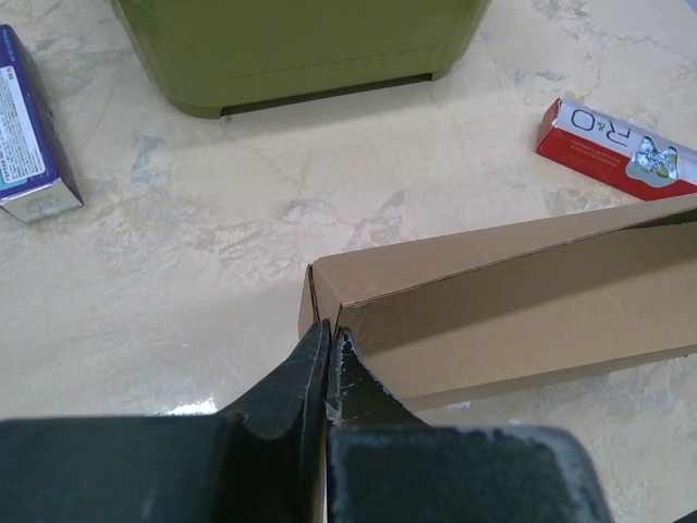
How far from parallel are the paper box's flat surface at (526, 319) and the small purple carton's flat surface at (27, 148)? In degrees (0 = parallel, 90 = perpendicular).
10°.

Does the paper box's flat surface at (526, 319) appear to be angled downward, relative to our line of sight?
No.

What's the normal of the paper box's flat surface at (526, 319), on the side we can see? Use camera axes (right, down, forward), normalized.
x=0.01, y=-0.52, z=-0.85

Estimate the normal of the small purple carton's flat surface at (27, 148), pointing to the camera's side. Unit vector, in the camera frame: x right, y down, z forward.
x=0.09, y=-0.38, z=-0.92

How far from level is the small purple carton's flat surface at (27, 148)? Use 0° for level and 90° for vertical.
1°.

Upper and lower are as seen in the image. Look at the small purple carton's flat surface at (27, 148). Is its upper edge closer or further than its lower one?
Further.

